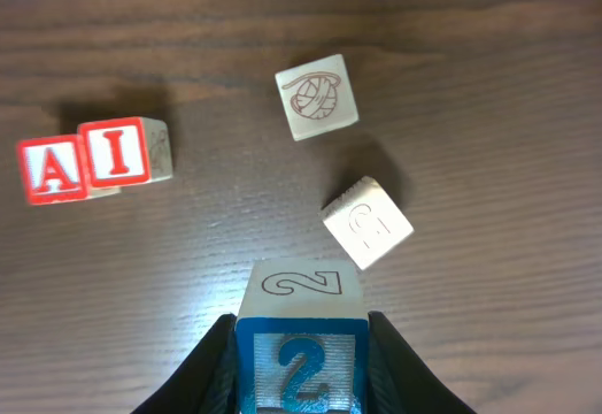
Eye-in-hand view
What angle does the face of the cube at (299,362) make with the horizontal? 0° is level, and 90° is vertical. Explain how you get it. Normal (right, down, forward): [-0.01, 0.06, -1.00]
Up: [-0.01, 0.14, -0.99]
Result: 4°
